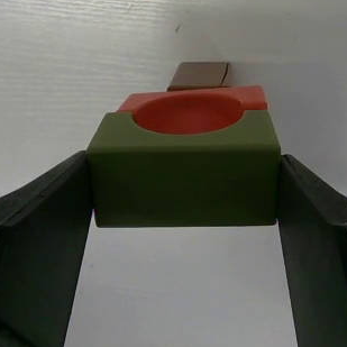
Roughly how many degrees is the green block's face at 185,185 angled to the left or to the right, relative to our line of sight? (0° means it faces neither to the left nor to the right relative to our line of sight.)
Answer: 4 deg left.
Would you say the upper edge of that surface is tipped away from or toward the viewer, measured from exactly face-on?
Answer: Toward.
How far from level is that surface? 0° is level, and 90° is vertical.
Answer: 3 deg.
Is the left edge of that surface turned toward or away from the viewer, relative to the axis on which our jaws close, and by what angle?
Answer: 1 deg away.
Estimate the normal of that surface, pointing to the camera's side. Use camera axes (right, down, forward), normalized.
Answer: [-0.09, 0.47, -0.88]
